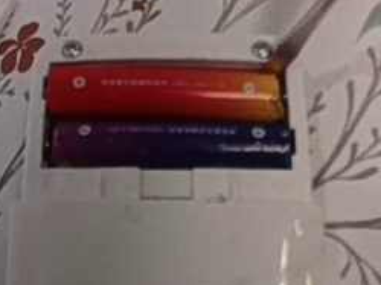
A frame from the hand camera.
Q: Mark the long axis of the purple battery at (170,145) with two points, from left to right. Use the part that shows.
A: (47,144) and (292,151)
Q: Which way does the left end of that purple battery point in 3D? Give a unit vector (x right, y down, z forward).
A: [-1.00, -0.03, -0.03]
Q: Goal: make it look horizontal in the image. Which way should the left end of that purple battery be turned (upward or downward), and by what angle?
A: Turn it downward by 2°
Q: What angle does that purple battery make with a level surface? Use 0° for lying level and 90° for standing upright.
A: 13°
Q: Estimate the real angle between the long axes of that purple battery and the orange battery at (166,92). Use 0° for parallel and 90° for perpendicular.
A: 1°
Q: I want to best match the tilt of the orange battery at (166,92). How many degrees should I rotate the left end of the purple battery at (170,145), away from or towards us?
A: Turn it towards us by 1°
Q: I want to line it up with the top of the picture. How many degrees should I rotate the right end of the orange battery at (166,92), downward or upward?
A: Turn it upward by 2°
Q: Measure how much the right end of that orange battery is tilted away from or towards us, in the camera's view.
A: 0°
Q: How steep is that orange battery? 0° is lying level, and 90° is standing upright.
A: 14°
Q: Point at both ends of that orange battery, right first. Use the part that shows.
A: (285,98) and (47,92)
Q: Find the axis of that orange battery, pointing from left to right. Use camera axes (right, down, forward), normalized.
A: [1.00, 0.03, 0.05]
